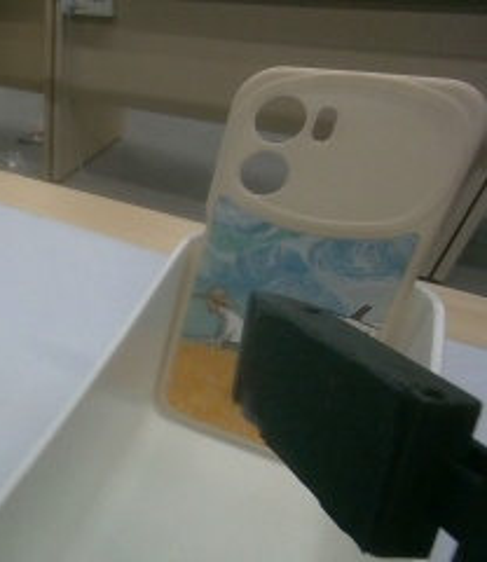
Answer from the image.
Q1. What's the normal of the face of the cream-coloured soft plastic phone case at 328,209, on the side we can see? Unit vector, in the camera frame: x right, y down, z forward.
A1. [-0.13, 0.29, -0.95]

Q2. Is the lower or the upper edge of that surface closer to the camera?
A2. the upper edge

